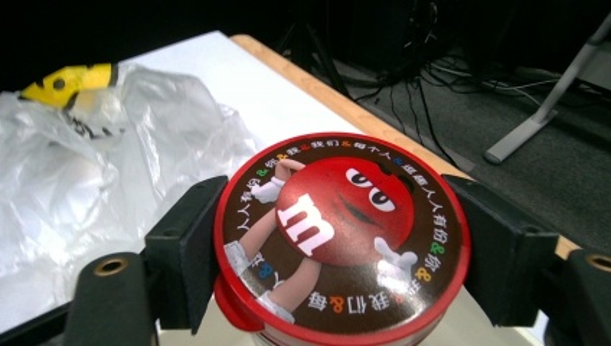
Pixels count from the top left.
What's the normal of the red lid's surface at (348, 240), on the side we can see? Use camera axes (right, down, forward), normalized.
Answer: (-0.01, -0.66, -0.75)
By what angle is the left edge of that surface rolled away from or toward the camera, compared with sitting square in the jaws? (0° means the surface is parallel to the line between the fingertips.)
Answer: 1 deg away from the camera
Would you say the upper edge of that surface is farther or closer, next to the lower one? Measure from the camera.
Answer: farther
